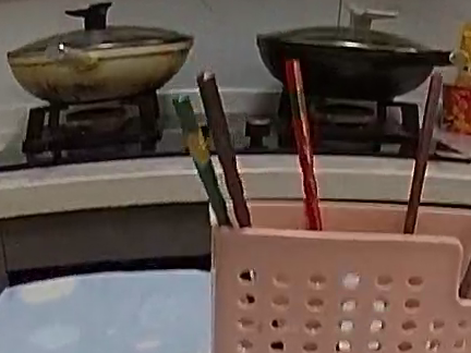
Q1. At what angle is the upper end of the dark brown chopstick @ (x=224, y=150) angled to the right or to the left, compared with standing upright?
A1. to the left by 16°

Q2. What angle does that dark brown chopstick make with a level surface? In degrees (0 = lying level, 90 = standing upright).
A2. 66°

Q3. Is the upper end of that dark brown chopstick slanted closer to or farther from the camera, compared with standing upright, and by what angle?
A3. closer to the camera by 19°

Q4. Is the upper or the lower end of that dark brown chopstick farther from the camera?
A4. the lower end

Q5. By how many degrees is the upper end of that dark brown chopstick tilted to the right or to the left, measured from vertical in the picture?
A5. to the left by 15°

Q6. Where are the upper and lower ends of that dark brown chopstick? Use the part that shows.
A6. (x=204, y=72) and (x=246, y=228)

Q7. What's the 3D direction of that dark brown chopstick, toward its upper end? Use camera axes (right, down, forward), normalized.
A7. [-0.23, -0.82, -0.53]

